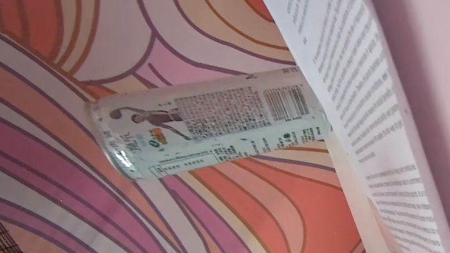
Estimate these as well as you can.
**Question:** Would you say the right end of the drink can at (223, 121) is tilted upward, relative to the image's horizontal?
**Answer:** yes

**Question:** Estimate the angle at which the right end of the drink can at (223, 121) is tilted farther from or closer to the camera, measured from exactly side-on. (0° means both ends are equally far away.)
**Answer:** 4 degrees closer

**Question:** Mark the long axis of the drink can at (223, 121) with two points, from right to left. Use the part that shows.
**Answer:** (320, 101) and (101, 146)

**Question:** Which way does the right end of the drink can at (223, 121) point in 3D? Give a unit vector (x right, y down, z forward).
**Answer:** x=0.95, y=-0.32, z=-0.06

